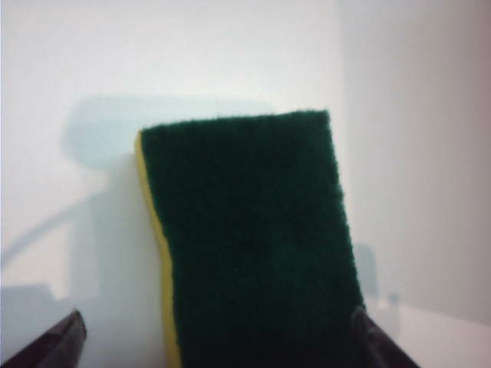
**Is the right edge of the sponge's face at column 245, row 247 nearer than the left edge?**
No

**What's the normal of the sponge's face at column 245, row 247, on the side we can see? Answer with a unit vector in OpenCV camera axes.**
[0.34, -0.08, -0.94]

